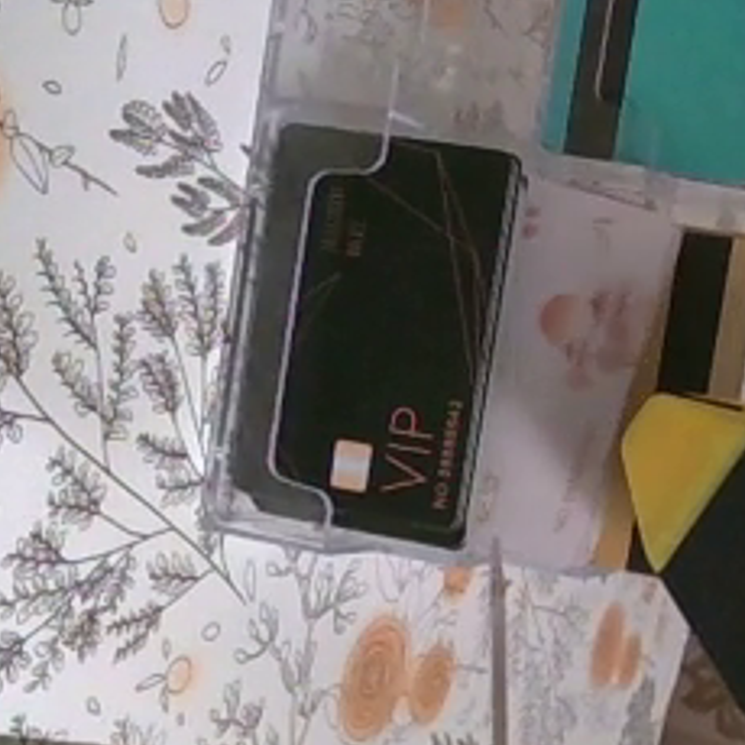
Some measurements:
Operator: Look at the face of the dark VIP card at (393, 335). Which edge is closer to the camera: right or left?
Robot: Right
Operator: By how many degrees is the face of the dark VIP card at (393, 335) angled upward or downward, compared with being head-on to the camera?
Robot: Up by 2°
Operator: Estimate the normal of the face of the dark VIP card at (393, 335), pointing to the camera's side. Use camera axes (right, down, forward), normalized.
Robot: x=-0.24, y=0.00, z=-0.97
